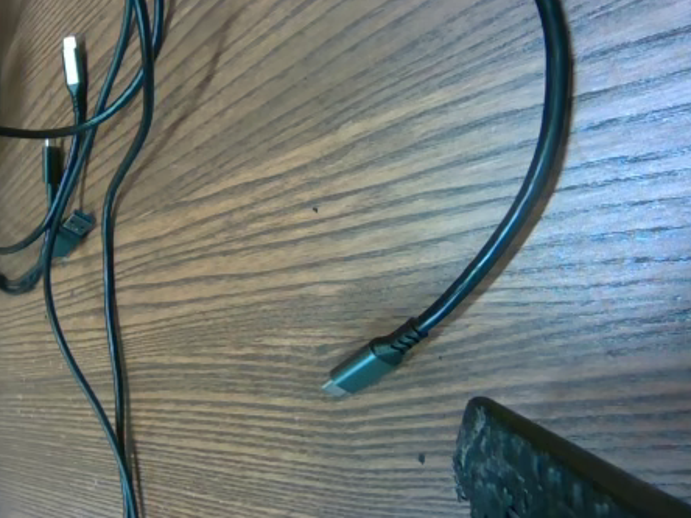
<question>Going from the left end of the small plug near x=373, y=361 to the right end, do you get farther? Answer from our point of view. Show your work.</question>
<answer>Ends: right x=421, y=327; left x=327, y=395
Axis, left to right (right, down, forward): x=0.66, y=-0.63, z=-0.41
Result: No.</answer>
